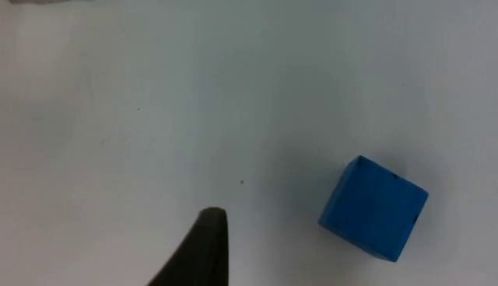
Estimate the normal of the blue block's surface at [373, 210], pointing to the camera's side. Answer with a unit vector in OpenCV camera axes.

x=-0.06, y=-0.21, z=-0.98

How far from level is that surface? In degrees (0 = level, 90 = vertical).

2°

